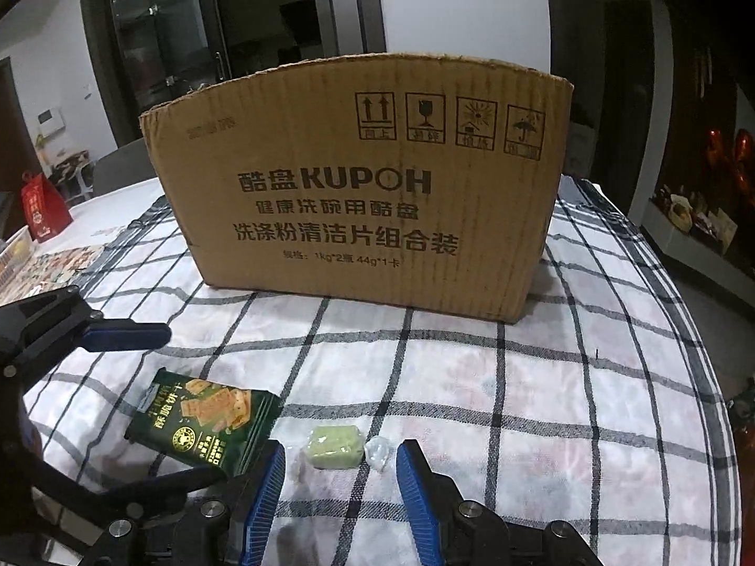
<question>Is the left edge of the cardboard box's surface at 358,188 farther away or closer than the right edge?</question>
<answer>farther away</answer>
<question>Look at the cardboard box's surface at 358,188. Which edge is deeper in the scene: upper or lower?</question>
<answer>lower</answer>
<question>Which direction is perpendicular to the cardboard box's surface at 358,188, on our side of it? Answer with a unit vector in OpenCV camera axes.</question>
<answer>(-0.21, 0.64, -0.74)</answer>
